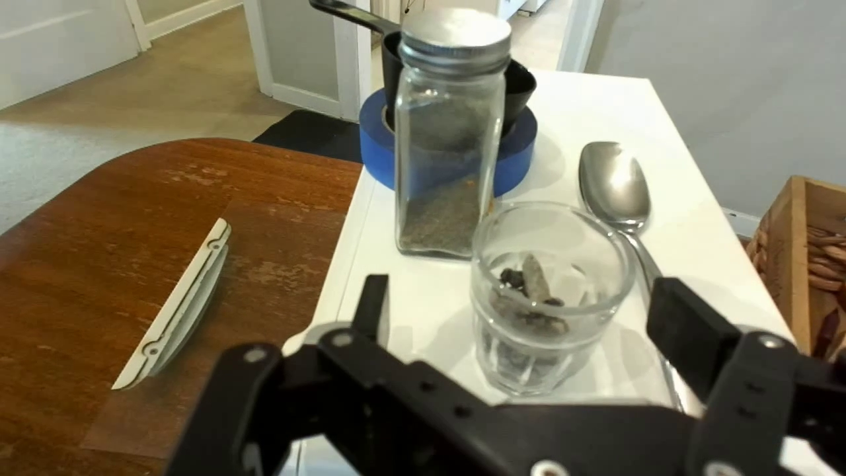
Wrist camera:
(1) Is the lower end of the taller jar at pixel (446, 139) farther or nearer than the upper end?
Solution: farther
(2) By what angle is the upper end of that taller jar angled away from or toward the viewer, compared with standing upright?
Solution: 1 deg away
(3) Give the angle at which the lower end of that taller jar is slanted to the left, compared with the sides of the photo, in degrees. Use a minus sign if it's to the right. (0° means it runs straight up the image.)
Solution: 6
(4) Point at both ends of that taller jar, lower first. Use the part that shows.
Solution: (433, 256) and (461, 8)
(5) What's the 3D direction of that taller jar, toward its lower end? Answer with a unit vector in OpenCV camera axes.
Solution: [-0.07, 0.75, 0.66]
